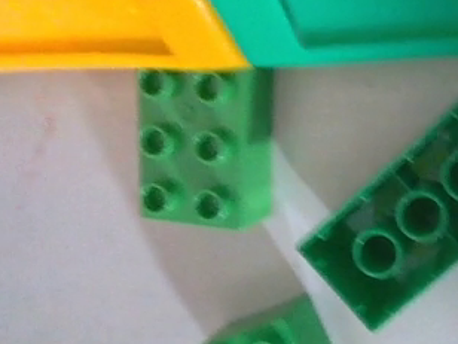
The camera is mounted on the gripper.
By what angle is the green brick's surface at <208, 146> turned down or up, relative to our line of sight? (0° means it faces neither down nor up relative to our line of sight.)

down by 7°

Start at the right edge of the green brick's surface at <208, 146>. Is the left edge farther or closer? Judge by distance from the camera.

farther

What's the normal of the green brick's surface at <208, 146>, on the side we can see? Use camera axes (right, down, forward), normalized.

x=-0.47, y=0.15, z=-0.87

